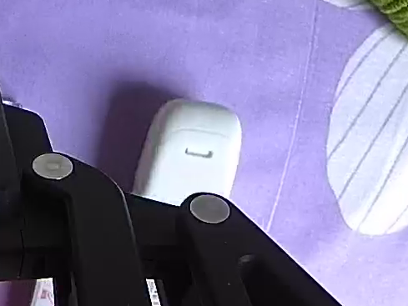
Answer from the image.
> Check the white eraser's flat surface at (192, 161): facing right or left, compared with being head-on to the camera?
Right.
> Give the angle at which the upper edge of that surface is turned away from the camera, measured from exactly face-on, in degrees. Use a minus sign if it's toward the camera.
-7
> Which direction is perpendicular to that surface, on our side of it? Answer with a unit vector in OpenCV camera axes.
[0.27, 0.11, -0.96]
